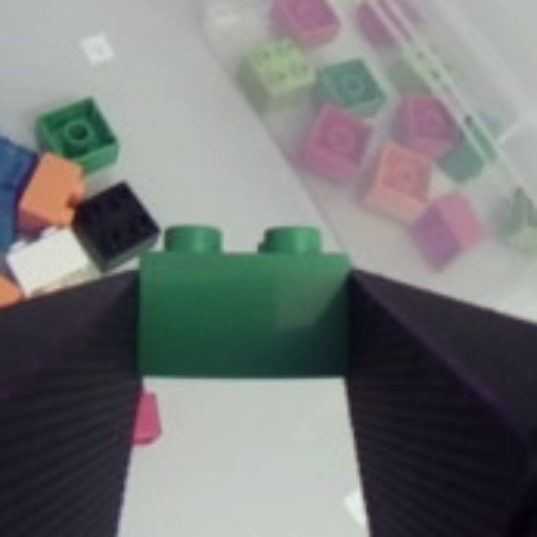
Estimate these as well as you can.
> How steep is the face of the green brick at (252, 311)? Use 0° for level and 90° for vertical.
36 degrees
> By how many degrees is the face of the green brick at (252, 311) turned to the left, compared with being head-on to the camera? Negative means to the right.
2
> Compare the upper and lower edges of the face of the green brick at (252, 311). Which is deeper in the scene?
the lower edge
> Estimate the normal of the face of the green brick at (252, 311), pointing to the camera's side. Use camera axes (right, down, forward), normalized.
[-0.02, 0.17, -0.99]
